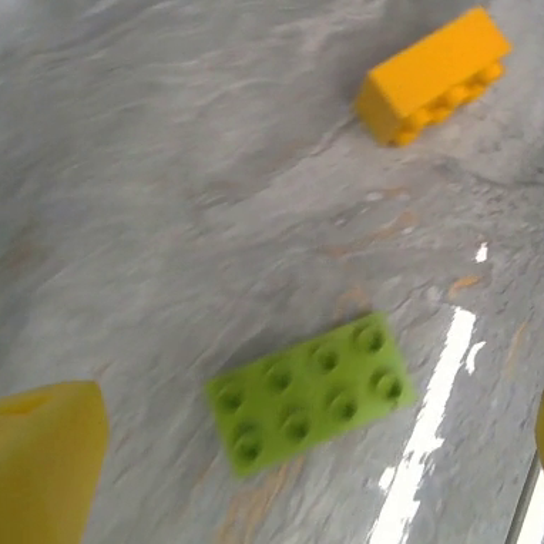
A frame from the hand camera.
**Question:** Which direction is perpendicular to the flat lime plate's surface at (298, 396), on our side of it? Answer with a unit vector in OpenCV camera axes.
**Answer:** (0.02, -0.01, -1.00)

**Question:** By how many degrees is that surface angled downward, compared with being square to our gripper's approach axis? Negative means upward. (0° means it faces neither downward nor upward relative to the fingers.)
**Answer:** -33

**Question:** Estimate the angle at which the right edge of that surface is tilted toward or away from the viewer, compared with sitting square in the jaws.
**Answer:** away from the viewer by 6 deg

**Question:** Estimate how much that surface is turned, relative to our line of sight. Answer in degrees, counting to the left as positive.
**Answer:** -4

